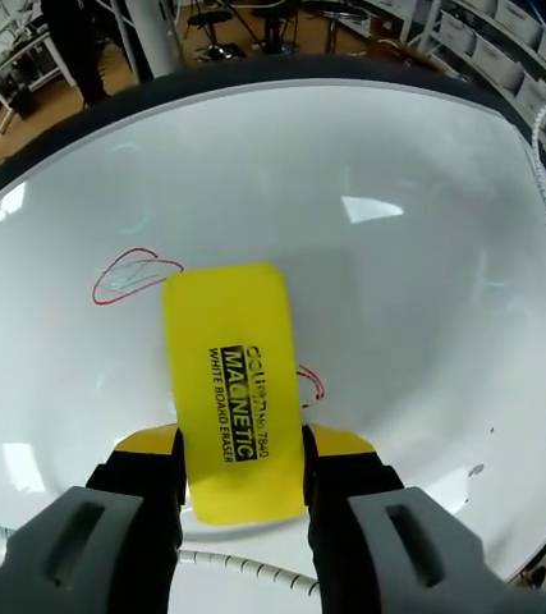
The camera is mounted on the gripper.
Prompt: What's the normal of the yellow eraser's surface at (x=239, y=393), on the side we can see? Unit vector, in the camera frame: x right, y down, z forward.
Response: [0.10, -0.17, -0.98]

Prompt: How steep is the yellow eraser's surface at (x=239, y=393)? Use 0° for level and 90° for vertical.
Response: 5 degrees

